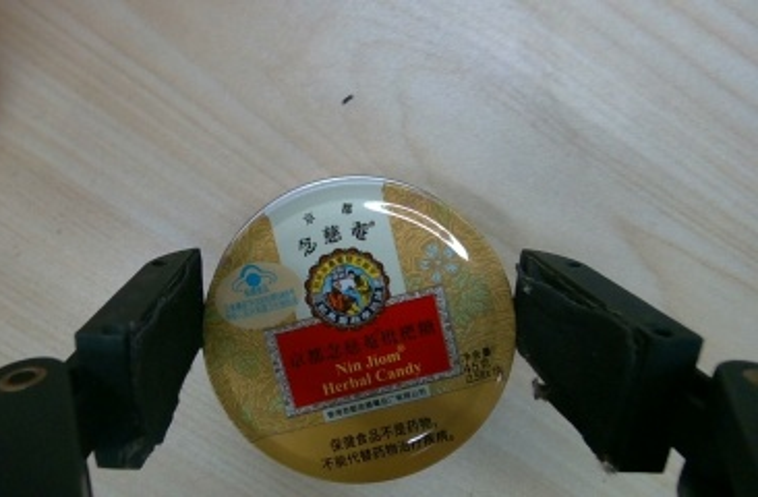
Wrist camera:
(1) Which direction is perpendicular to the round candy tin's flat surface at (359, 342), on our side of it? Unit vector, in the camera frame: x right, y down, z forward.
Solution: (0.14, 0.11, -0.98)
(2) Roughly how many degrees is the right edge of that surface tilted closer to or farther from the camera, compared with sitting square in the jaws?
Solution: 0 degrees
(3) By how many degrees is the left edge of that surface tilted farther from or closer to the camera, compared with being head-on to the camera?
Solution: Closer to the camera by 6 degrees
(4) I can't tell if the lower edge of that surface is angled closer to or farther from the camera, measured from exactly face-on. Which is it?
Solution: Farther from the camera
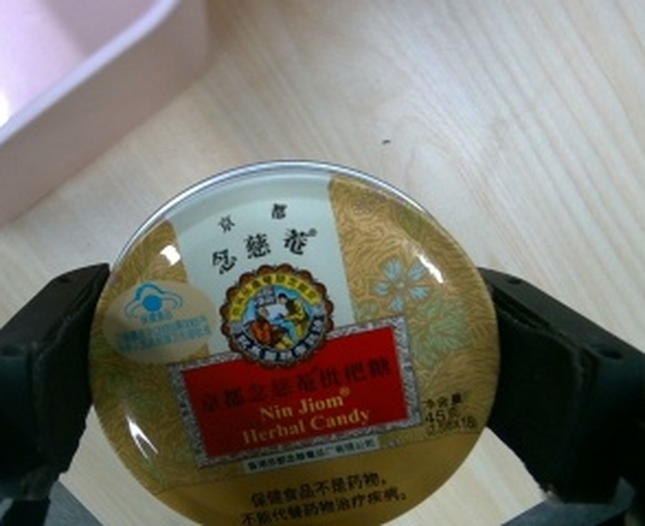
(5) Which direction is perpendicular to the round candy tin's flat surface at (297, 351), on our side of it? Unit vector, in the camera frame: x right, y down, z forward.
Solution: (0.15, 0.24, -0.96)
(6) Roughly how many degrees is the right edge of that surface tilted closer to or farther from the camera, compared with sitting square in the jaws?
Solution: Closer to the camera by 1 degree
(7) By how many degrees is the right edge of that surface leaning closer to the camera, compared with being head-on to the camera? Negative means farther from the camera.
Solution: -6
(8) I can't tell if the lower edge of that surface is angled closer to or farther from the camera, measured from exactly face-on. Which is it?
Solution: Farther from the camera
